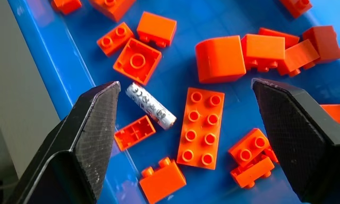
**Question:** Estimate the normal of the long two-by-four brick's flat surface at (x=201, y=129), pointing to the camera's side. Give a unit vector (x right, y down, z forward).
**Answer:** (-0.07, -0.10, -0.99)

